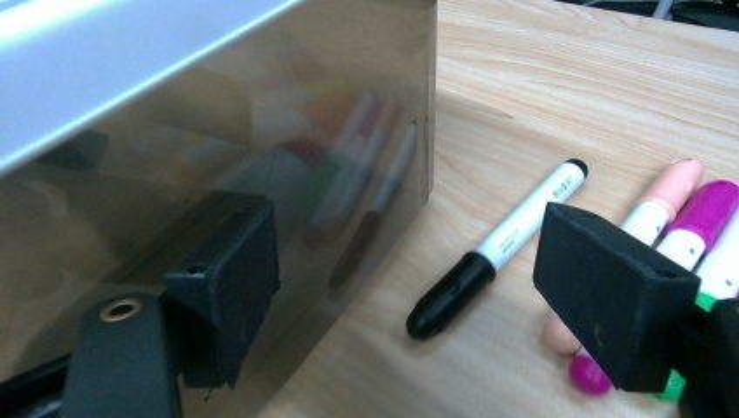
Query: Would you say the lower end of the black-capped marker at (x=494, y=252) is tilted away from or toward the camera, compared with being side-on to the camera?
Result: Toward
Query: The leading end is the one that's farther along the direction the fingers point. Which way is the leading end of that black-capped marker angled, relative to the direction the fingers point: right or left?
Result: Right
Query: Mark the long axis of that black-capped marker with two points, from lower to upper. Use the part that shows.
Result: (x=412, y=337) and (x=581, y=161)
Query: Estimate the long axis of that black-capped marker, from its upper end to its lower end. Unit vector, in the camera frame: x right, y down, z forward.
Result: [-0.72, 0.55, -0.42]
